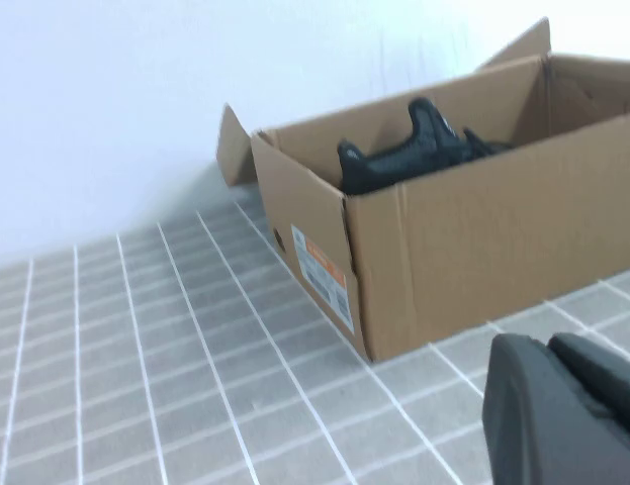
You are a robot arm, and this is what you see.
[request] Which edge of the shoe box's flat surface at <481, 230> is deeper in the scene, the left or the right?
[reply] the right edge
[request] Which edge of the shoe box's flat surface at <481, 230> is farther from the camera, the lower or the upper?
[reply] the lower edge
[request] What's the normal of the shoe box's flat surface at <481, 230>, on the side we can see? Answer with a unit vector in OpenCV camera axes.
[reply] [0.34, 0.40, -0.85]
